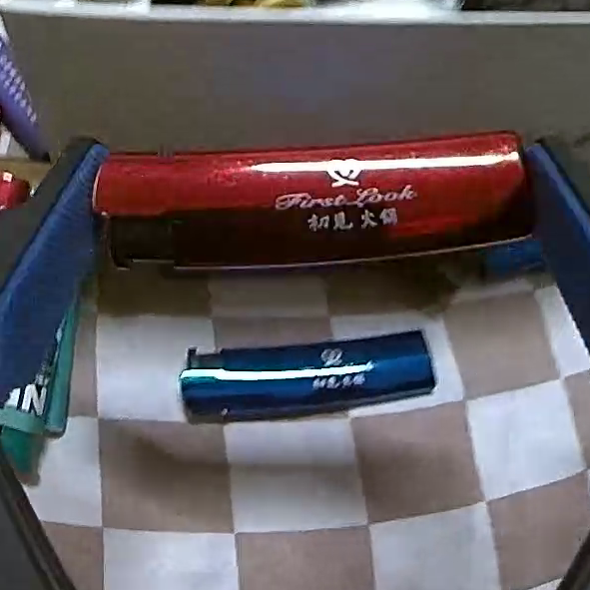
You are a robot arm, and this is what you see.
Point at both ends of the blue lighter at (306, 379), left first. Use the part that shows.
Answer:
(180, 388) and (431, 359)
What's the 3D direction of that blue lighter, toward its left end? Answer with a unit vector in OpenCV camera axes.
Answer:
x=-0.98, y=0.10, z=-0.16
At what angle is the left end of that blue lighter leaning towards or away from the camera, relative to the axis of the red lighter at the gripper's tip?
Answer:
Towards by 10°.
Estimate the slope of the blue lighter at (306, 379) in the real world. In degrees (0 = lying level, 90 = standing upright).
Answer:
1°.
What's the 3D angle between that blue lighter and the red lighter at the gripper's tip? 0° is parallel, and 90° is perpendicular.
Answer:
11°.
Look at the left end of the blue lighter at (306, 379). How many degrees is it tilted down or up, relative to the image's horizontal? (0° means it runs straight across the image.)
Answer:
Down by 7°.
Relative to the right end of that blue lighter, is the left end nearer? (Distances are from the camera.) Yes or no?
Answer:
Yes.
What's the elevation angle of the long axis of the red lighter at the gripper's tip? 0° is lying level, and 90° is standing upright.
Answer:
9°.
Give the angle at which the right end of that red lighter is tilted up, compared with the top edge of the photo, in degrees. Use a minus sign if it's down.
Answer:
4
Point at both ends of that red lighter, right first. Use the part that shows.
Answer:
(528, 185) and (93, 214)
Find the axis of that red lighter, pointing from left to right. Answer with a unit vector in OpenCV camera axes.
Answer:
x=1.00, y=-0.06, z=-0.02
